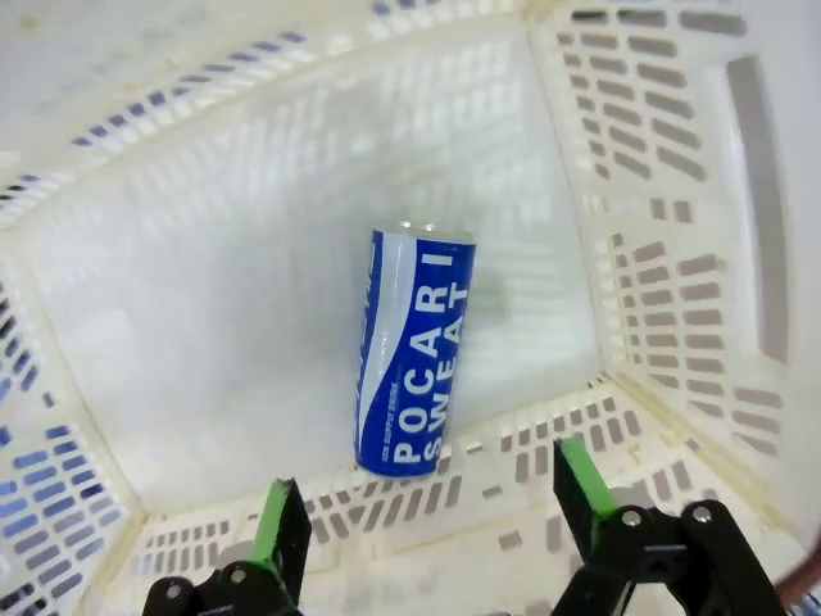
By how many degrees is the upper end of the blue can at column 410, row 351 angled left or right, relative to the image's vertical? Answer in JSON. {"direction": "right", "degrees": 7}
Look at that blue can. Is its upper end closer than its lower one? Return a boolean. true
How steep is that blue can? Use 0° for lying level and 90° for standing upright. 1°
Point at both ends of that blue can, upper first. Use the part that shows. column 426, row 225 and column 394, row 477
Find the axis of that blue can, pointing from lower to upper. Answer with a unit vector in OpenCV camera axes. (0.11, -0.96, -0.26)
